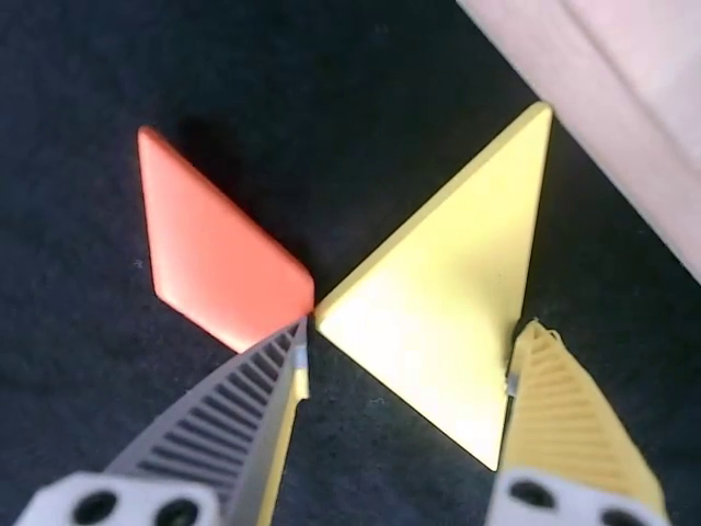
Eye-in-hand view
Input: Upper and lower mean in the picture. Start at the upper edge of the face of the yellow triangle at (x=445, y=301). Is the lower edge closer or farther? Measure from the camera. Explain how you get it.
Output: Normal (right, down, forward): (0.04, 0.42, -0.91)
Result: farther
